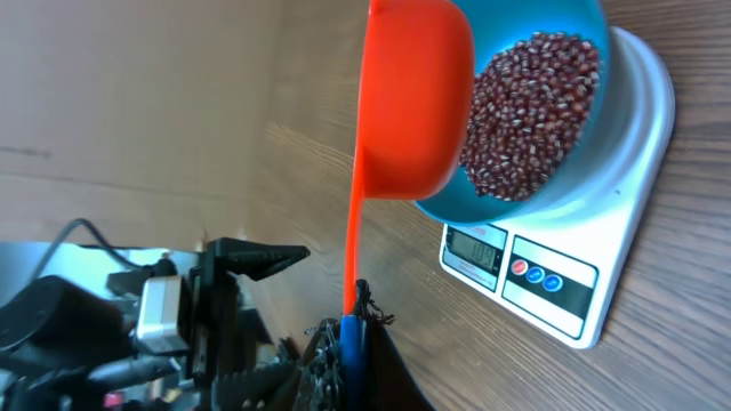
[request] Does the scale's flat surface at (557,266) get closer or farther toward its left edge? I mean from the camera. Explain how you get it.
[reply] Normal (right, down, forward): [-0.85, -0.02, -0.53]
Result: Farther
